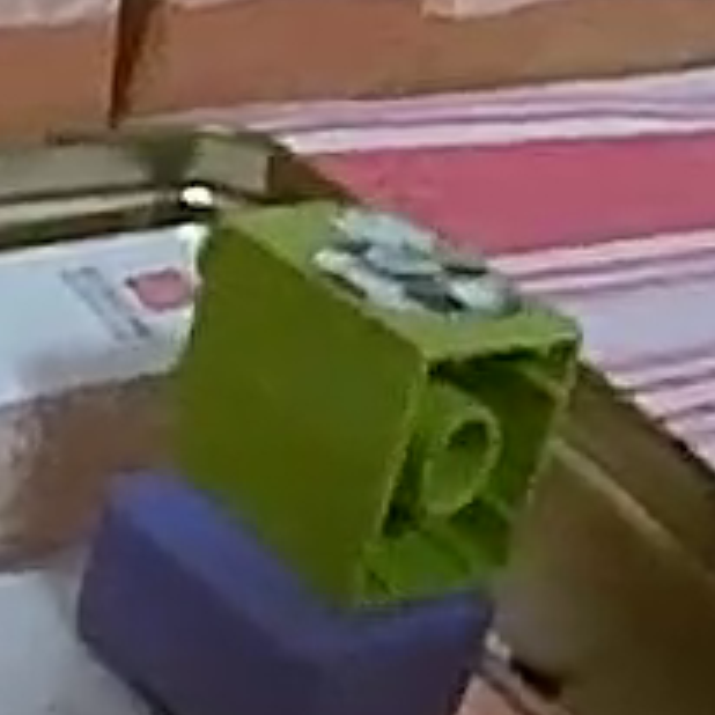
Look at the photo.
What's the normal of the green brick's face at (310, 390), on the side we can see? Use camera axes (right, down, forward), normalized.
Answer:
[-0.67, 0.06, -0.74]
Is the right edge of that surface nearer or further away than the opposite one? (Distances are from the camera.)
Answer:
Nearer.
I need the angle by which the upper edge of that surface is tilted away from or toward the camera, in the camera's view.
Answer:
Toward the camera by 6°.
